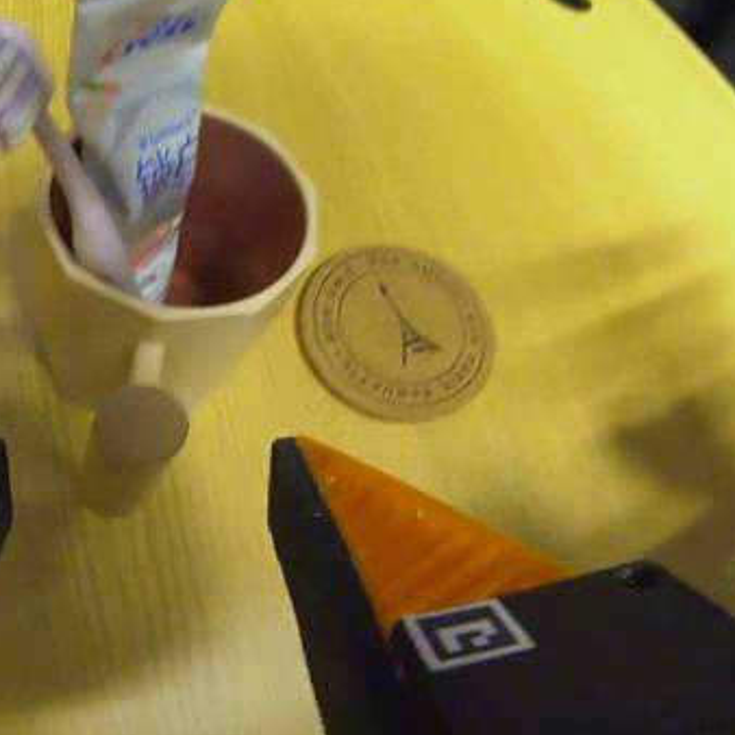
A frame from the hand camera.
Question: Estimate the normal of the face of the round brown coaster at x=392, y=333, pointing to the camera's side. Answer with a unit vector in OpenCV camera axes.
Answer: x=0.40, y=-0.33, z=-0.86

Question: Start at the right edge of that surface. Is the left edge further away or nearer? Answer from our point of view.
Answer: nearer

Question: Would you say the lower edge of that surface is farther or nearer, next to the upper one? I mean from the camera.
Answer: nearer

